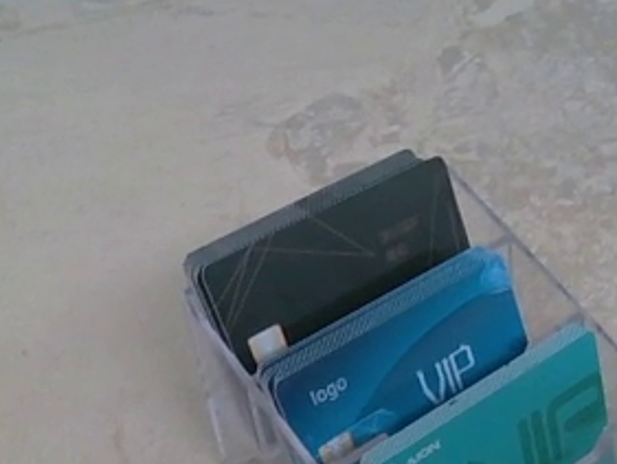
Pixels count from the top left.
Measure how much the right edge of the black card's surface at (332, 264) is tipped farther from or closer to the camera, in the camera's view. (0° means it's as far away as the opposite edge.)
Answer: farther from the camera by 31°
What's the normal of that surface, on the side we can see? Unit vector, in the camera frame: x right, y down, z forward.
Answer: x=0.49, y=-0.07, z=-0.87
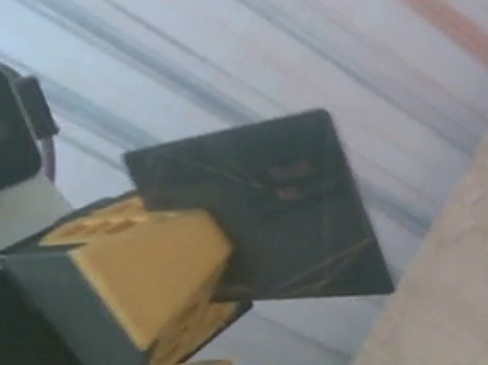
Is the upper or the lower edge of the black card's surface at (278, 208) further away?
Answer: the lower edge
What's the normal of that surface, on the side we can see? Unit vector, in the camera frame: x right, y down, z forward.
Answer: x=-0.66, y=0.36, z=-0.66
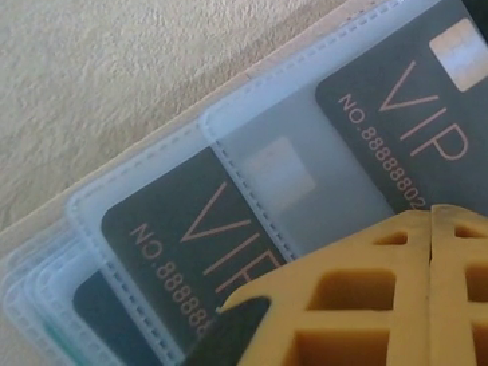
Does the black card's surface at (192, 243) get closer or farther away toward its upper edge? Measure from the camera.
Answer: closer
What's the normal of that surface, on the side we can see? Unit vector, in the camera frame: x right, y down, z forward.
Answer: x=-0.13, y=0.20, z=-0.97
